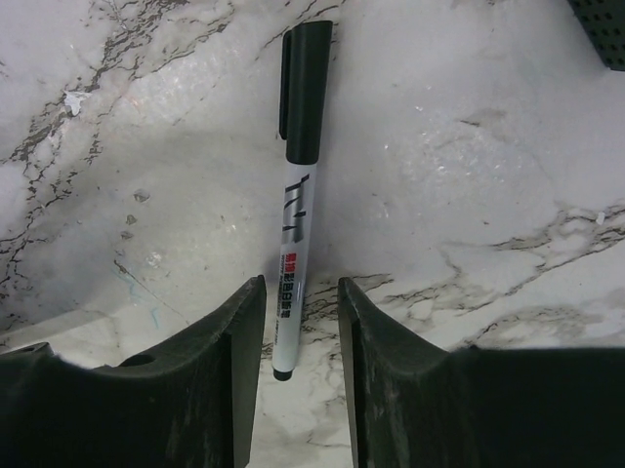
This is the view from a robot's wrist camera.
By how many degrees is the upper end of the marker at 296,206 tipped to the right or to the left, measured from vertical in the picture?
3 degrees to the right
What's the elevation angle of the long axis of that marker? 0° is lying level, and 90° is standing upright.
0 degrees
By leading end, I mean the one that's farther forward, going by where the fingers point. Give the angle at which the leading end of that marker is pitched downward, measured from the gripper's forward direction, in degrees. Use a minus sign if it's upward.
-67
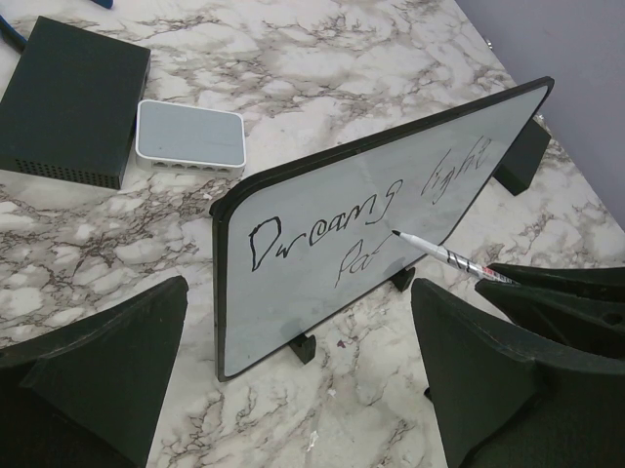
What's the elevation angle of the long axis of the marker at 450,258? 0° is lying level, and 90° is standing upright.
23 degrees
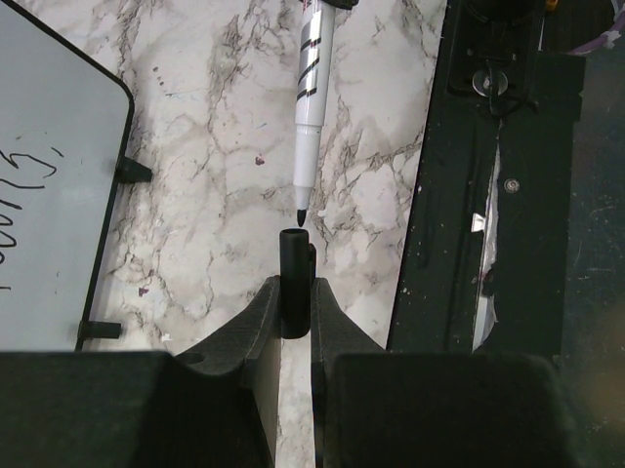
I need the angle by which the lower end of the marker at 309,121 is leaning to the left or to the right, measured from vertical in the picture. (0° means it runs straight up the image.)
5 degrees to the left
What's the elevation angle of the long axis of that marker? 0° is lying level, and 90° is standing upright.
32 degrees
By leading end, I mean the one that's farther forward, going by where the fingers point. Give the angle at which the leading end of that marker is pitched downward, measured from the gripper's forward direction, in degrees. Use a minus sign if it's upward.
-58
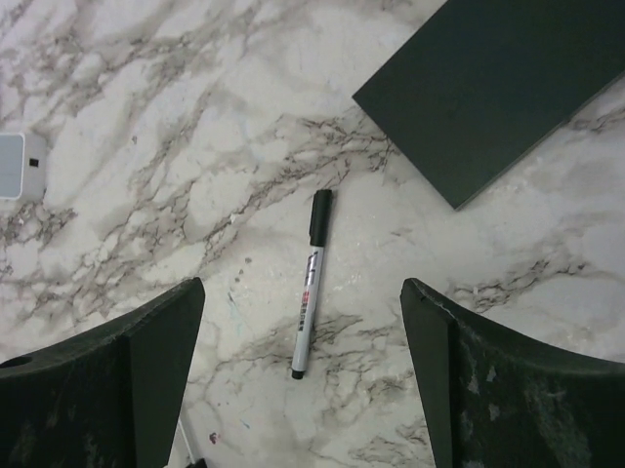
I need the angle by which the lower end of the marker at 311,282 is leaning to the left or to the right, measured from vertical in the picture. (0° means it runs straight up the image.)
8 degrees to the left
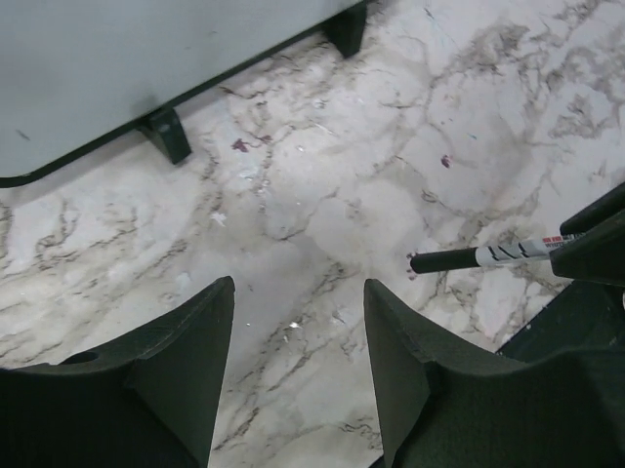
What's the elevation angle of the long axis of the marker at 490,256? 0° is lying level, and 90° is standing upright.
75 degrees
